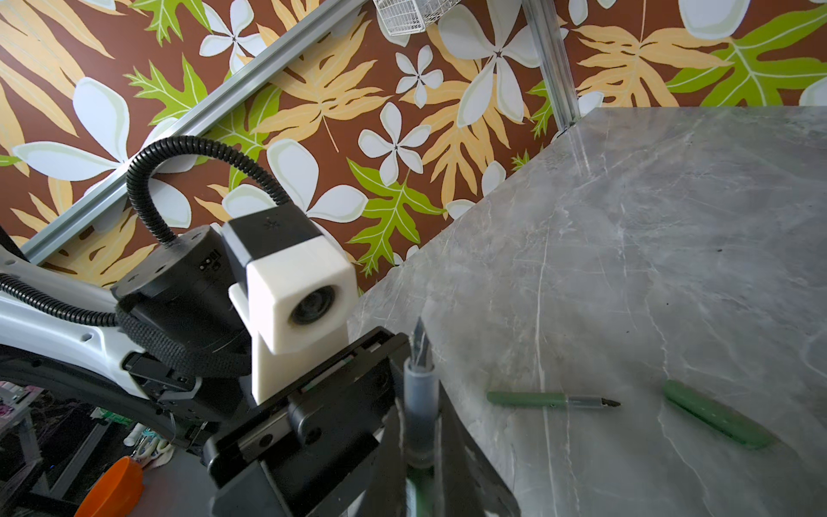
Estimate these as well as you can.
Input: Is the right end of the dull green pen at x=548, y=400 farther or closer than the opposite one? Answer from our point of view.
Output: Closer
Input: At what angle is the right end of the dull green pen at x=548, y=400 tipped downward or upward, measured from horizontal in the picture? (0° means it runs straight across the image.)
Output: 2 degrees downward
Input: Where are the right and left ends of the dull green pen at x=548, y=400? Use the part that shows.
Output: x=620, y=403 and x=487, y=397
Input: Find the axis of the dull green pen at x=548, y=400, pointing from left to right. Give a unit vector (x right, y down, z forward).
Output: x=0.83, y=-0.20, z=-0.53
